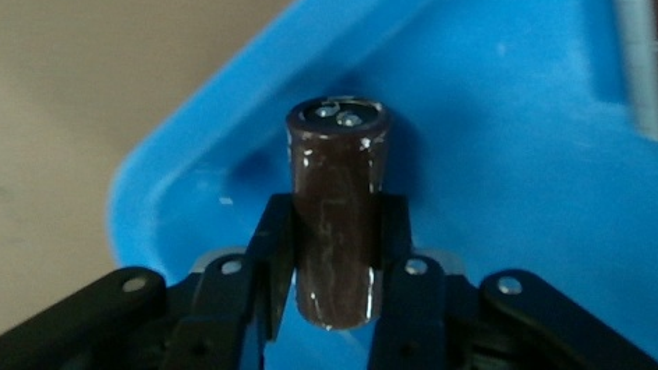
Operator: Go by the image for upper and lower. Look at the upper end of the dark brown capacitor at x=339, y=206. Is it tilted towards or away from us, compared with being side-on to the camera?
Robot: towards
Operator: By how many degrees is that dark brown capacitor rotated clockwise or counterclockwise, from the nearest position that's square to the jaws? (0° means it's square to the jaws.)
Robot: CW by 2 degrees
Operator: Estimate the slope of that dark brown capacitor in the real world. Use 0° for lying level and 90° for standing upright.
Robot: 1 degree
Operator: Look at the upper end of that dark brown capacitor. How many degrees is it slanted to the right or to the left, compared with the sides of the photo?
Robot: right by 1 degree
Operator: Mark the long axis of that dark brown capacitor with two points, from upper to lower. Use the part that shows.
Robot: x=340, y=97 and x=337, y=328
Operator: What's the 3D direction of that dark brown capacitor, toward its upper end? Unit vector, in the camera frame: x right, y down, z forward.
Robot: x=0.00, y=-0.89, z=-0.46
